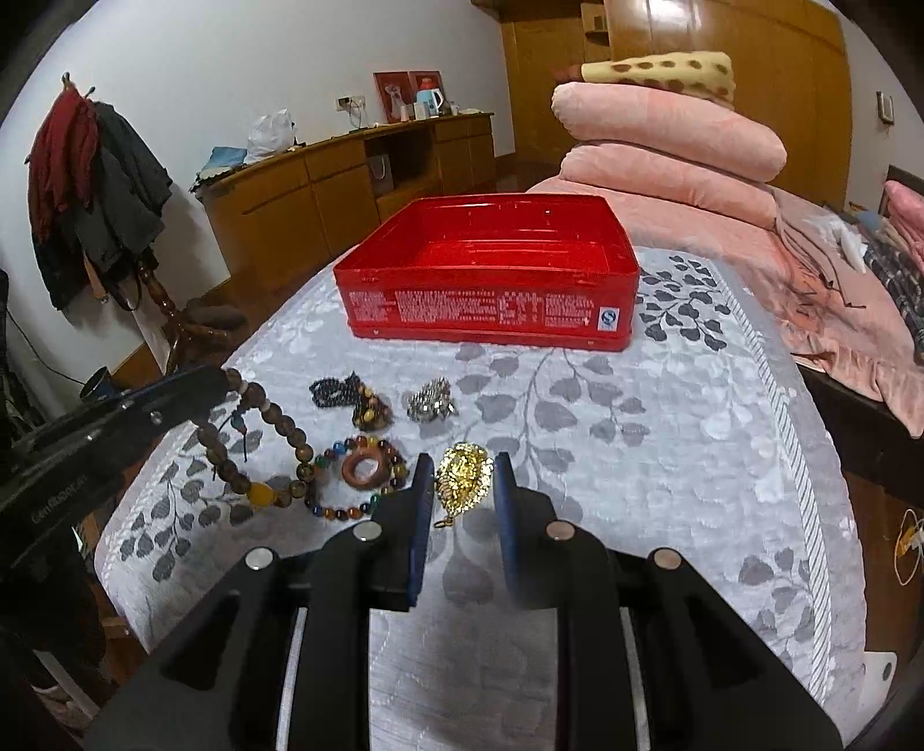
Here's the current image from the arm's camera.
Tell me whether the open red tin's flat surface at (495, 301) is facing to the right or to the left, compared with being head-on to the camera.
left

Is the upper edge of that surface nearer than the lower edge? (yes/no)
yes

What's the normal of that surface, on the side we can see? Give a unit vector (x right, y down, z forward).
[-0.22, 0.66, -0.71]

